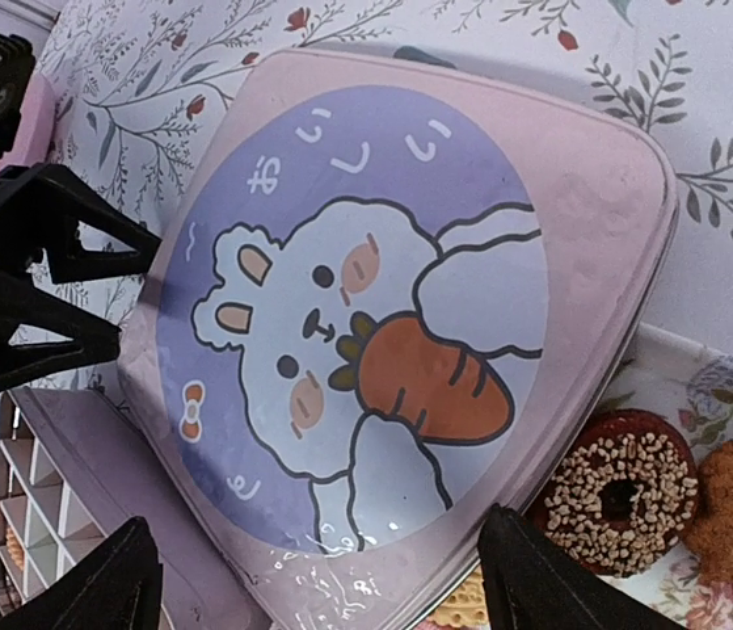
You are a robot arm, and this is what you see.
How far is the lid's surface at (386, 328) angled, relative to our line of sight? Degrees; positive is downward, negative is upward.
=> -9
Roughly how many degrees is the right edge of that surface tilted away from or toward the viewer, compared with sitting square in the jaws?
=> Toward by 36 degrees
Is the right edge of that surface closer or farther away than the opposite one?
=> Closer
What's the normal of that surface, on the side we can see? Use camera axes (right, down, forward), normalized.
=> x=-0.51, y=-0.17, z=-0.85
